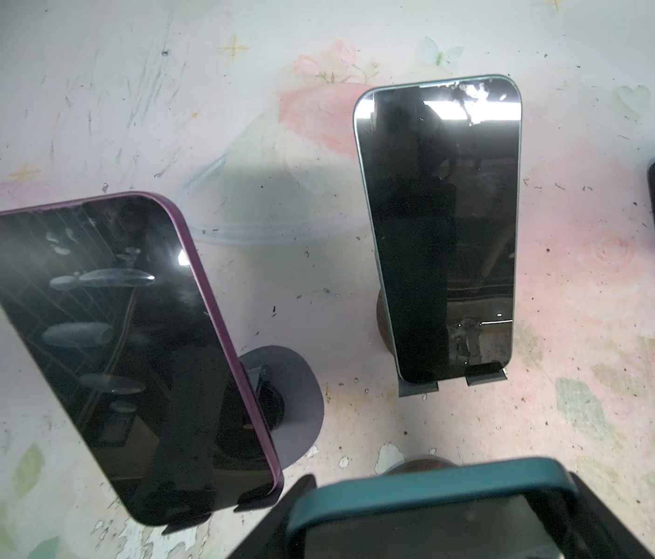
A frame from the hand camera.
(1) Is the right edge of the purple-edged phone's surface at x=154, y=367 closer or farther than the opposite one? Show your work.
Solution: Normal (right, down, forward): x=-0.14, y=0.22, z=-0.96
Result: Closer
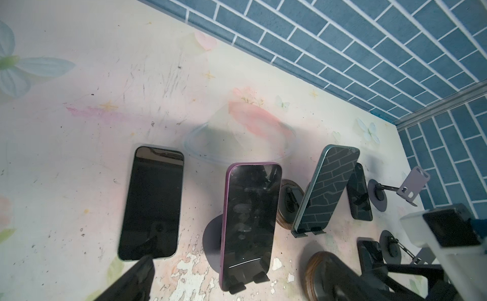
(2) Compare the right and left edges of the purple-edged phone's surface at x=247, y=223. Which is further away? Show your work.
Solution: Normal (right, down, forward): x=0.49, y=0.16, z=-0.86
Result: Right
